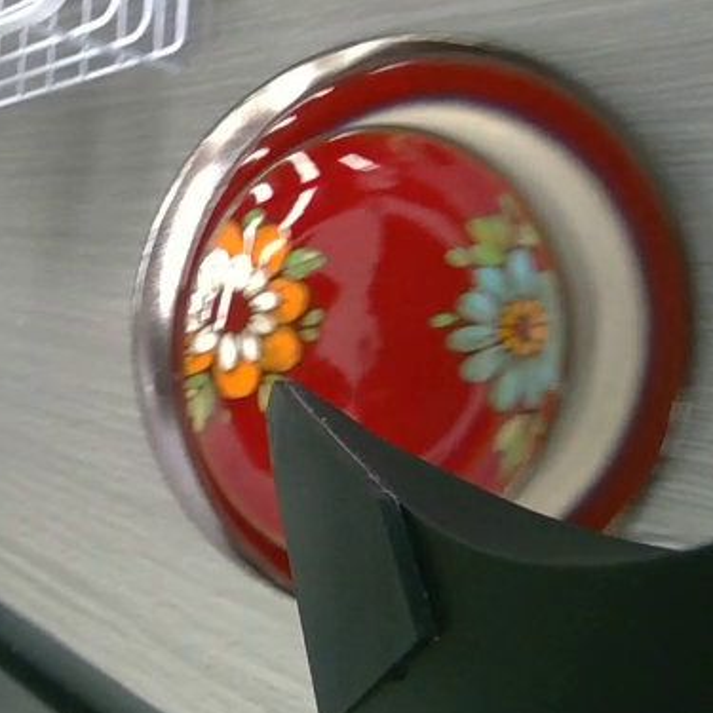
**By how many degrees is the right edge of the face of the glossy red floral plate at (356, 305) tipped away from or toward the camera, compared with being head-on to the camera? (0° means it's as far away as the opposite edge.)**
toward by 29 degrees

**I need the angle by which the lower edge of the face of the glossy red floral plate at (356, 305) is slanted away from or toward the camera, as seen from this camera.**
toward by 8 degrees

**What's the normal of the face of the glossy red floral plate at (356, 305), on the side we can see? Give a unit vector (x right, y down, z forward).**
(-0.49, -0.06, -0.87)

